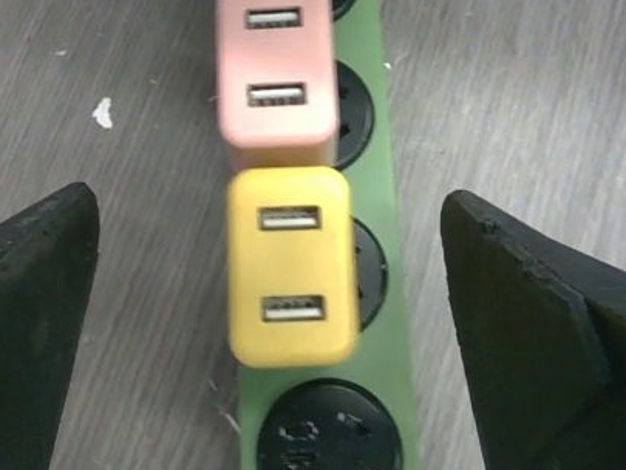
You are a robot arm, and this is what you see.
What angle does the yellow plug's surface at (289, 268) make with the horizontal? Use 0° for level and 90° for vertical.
1°
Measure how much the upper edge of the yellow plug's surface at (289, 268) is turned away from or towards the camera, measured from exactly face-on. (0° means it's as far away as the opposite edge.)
3° away
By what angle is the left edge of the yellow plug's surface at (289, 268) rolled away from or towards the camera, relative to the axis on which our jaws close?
2° away
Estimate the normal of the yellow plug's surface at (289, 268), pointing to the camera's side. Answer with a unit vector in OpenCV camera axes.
x=0.01, y=-0.11, z=-0.99
